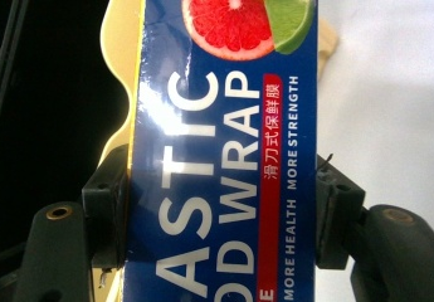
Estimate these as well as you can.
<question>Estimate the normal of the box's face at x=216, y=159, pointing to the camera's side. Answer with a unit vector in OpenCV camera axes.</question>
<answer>(0.08, -0.10, -0.99)</answer>
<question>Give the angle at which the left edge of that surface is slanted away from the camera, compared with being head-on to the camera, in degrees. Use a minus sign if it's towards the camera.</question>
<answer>-5</answer>
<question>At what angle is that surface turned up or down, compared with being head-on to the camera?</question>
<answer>Up by 4 degrees</answer>
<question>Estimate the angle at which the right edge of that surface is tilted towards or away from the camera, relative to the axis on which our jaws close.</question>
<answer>Towards by 3 degrees</answer>
